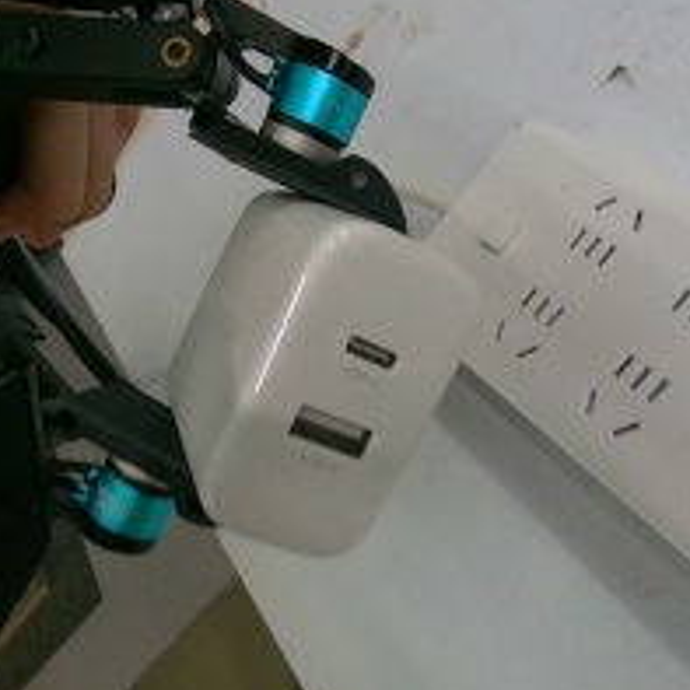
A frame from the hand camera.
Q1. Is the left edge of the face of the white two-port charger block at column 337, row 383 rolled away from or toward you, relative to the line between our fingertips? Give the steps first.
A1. Normal (right, down, forward): (0.30, 0.32, -0.90)
Line between the fingertips: (1.00, 0.01, 0.04)
Result: toward

